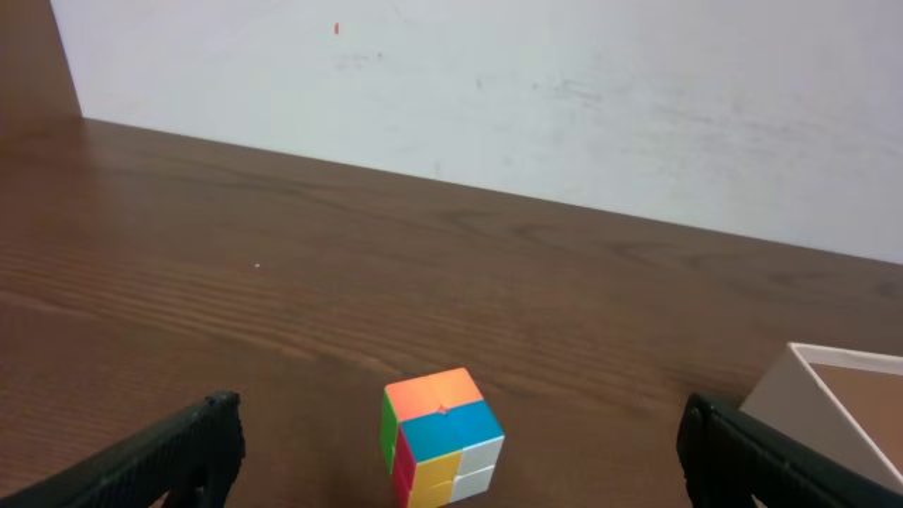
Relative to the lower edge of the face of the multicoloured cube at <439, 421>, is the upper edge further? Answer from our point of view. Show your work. Normal (right, down, forward): x=0.13, y=-0.83, z=-0.54
Result: yes
